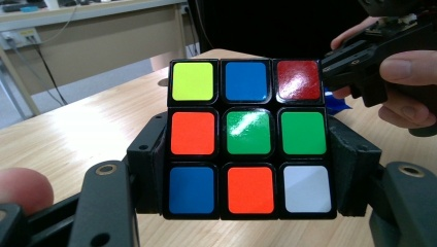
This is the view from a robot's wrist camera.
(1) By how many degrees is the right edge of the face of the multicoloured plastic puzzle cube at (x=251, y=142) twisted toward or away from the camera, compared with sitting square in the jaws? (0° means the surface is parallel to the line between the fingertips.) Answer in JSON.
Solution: {"direction": "toward", "degrees": 1}
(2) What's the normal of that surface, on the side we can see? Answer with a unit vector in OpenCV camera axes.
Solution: x=-0.02, y=-0.18, z=-0.98
